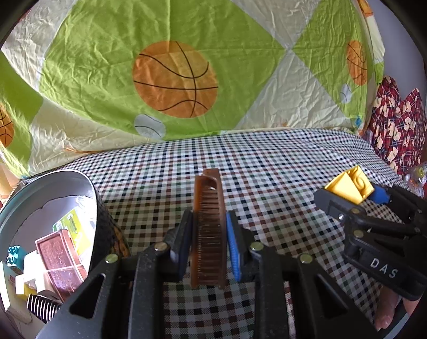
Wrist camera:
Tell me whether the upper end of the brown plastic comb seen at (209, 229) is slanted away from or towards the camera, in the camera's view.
Away.

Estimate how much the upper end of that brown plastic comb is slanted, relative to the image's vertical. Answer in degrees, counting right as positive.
0

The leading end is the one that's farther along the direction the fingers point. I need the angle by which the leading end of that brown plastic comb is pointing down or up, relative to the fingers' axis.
Up by 40 degrees.

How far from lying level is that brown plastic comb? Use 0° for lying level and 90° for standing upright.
17 degrees.

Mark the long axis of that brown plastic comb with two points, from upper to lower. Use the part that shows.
(209, 169) and (209, 288)

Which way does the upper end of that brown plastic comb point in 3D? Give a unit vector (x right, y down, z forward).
(-0.02, -0.81, 0.59)

